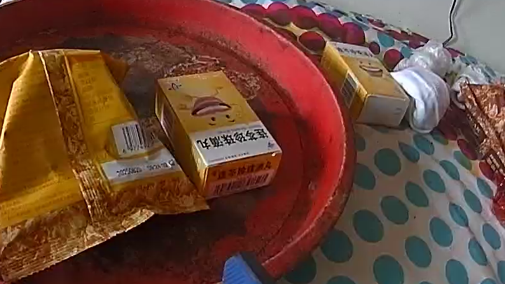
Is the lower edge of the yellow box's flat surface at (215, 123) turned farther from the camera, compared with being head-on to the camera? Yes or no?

no

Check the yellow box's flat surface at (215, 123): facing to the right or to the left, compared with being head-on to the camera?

right

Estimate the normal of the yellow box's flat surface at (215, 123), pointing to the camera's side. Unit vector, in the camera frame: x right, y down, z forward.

(0.23, -0.73, -0.65)

